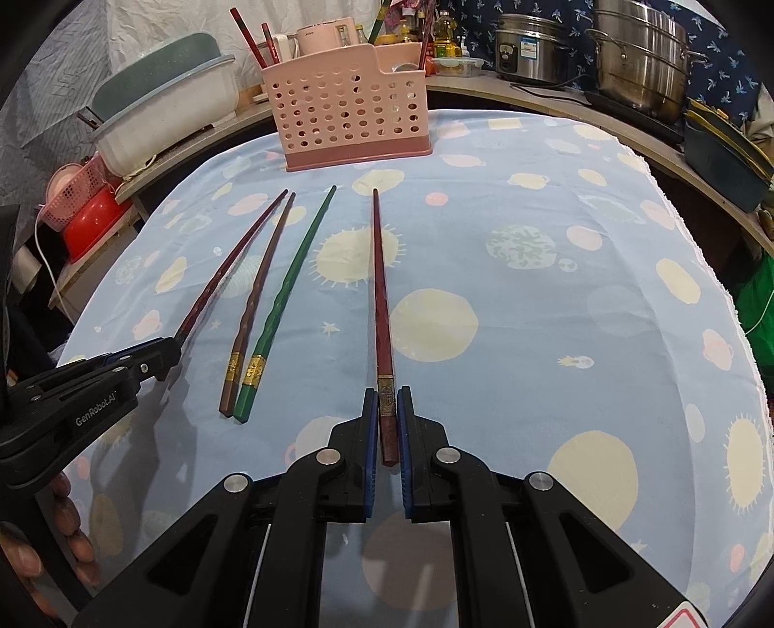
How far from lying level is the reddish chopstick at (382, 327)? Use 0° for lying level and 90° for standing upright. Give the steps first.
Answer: Ends: upper (374, 189); lower (391, 466)
Axis, lower to upper (right, down, forward): x=-0.05, y=-0.70, z=0.71
Up: x=-0.15, y=-0.61, z=-0.78
Result: 7°
